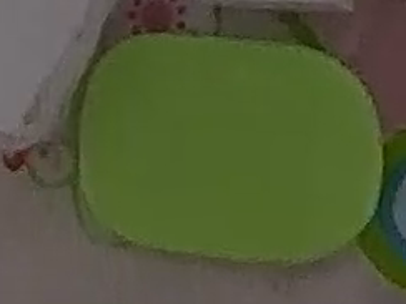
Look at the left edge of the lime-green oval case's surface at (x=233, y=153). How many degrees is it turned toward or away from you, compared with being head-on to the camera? away from me by 14 deg
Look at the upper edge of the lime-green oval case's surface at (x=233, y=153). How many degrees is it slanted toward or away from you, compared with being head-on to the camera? toward me by 2 deg
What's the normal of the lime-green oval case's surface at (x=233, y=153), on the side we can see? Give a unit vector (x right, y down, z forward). x=-0.28, y=0.03, z=-0.96
